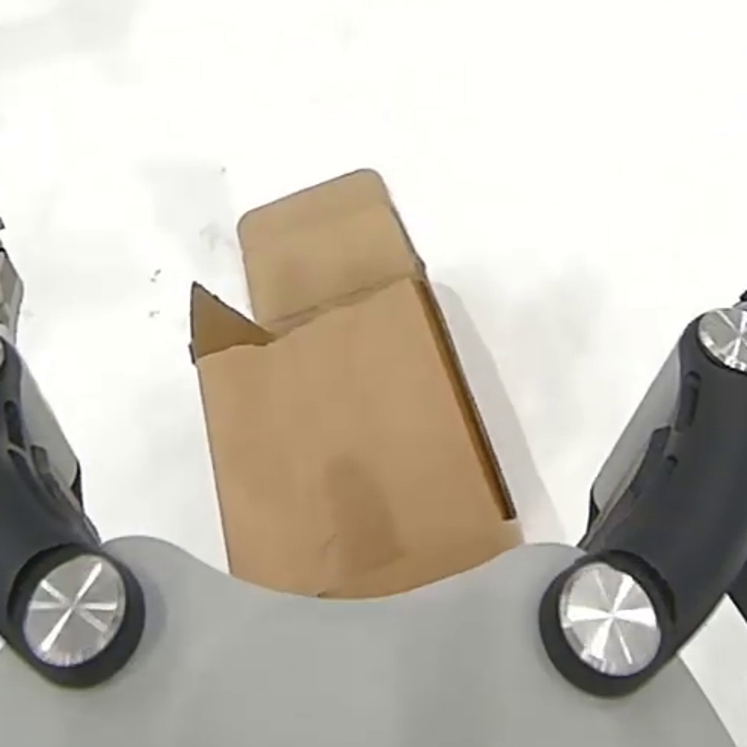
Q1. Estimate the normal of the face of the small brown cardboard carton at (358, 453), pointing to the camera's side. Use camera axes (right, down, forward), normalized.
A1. (-0.28, -0.27, -0.92)

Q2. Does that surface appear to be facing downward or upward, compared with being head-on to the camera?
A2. upward

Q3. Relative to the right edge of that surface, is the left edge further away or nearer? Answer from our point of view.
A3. further away

